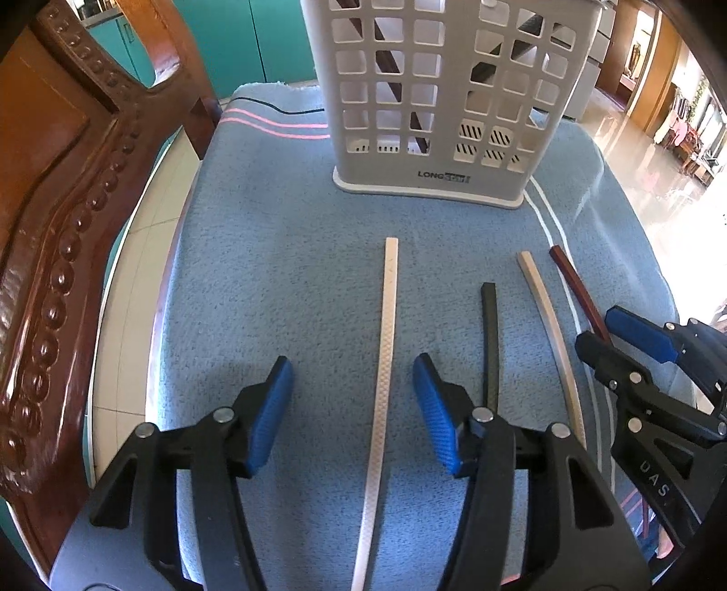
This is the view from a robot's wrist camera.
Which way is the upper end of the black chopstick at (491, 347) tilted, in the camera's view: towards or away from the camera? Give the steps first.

Ends: upper (488, 282); lower (489, 411)
Axis, lower to upper (right, down, forward): [0.12, -0.90, 0.42]
Result: Away

